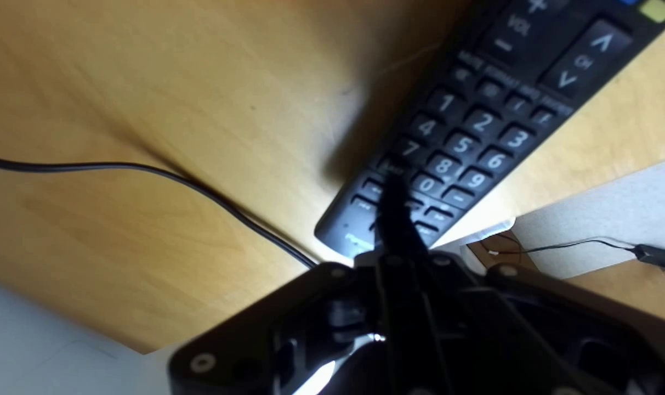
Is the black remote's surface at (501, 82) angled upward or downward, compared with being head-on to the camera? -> Down.
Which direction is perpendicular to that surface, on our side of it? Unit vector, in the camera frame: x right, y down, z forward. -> x=-0.10, y=0.67, z=-0.74
